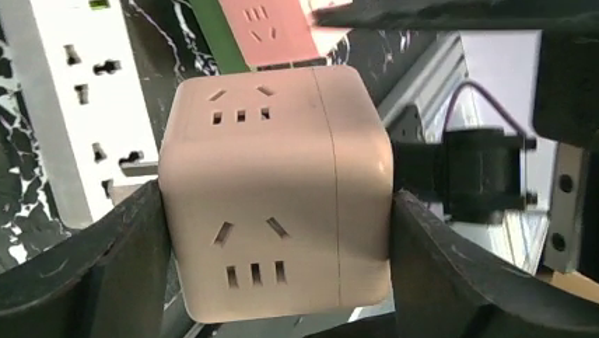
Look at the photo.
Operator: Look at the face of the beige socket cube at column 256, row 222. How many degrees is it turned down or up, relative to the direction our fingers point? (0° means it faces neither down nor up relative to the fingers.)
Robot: 25° up
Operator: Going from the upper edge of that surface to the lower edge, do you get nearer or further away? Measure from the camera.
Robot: further away
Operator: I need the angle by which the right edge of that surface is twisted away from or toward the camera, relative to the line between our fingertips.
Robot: 4° away from the camera
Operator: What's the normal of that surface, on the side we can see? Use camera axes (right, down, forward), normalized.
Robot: [0.07, 0.48, -0.87]
